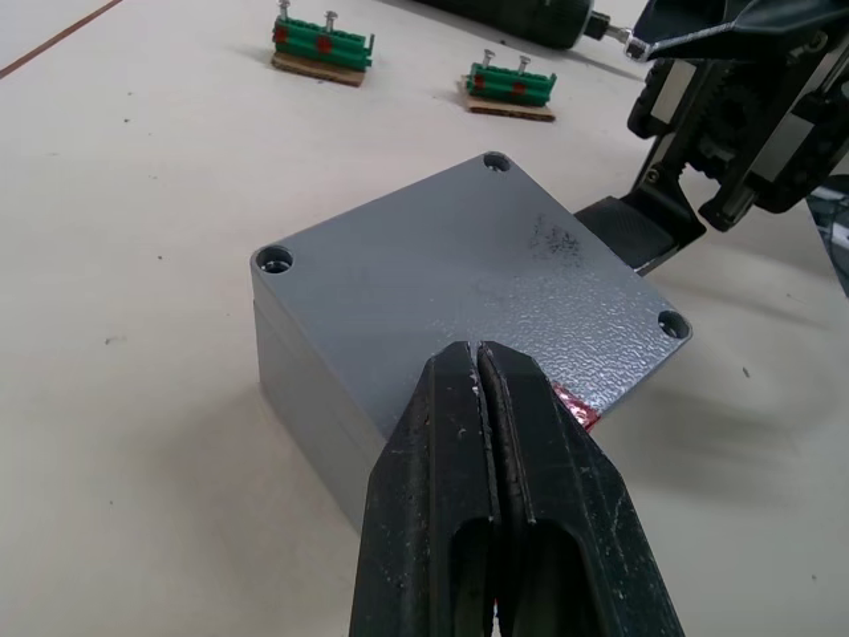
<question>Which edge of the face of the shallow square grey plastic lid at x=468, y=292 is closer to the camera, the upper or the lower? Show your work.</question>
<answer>Normal (right, down, forward): [0.19, -0.57, -0.80]
Result: lower</answer>
